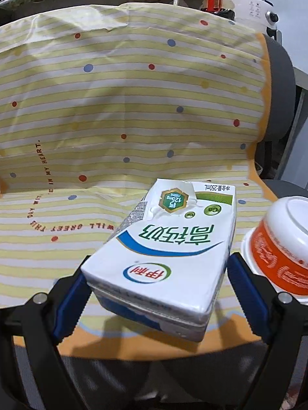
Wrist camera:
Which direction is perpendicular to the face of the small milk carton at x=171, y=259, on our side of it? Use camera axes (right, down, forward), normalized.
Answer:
(-0.09, -0.89, -0.44)
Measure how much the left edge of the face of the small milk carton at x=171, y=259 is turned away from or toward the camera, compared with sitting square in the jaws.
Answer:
5° away.
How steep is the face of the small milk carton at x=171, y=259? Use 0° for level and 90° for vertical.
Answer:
12°.
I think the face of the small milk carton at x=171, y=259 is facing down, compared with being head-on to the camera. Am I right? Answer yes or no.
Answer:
No.
